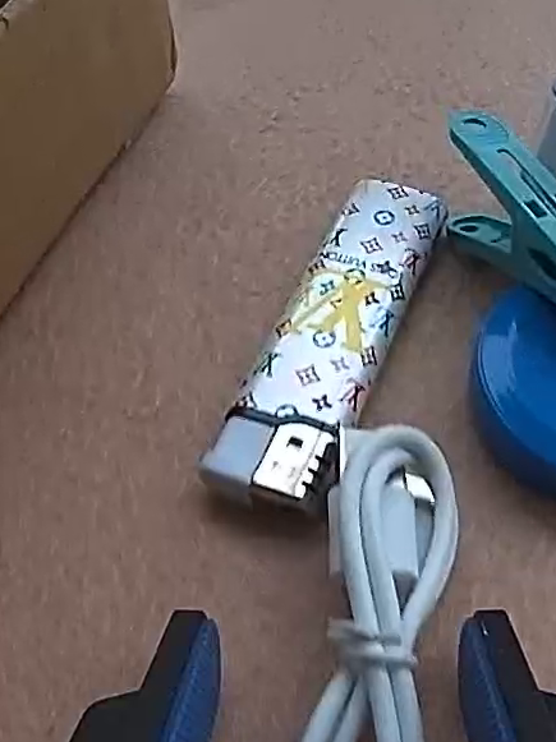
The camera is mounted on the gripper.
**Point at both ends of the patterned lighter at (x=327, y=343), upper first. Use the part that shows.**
(x=407, y=180) and (x=247, y=507)

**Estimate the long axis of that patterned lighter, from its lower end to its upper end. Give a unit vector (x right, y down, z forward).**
x=0.40, y=-0.78, z=0.48

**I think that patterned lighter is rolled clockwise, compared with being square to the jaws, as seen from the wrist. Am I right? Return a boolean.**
True

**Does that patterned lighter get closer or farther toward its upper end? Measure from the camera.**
Farther.

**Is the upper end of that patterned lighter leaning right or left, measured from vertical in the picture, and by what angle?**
Right by 26°.

